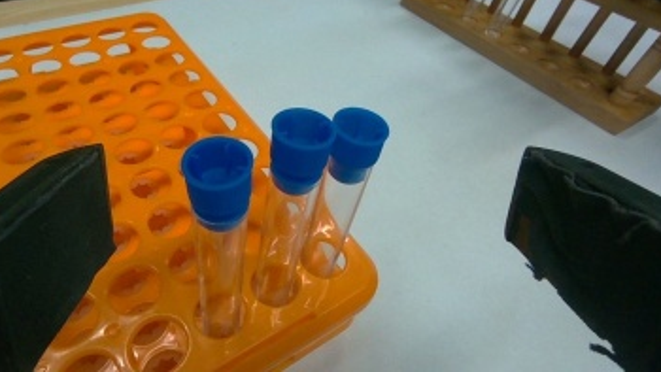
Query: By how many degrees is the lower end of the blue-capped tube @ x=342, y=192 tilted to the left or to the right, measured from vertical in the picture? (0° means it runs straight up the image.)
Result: left by 20°
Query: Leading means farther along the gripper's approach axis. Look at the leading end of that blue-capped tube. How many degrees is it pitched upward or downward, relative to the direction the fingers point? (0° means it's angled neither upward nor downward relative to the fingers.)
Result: down by 66°
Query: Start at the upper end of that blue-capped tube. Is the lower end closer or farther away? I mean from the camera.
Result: farther away
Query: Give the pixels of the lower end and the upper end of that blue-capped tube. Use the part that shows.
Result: x=313, y=273 and x=370, y=111
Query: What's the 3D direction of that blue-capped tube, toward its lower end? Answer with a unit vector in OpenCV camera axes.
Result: x=-0.22, y=0.67, z=0.71
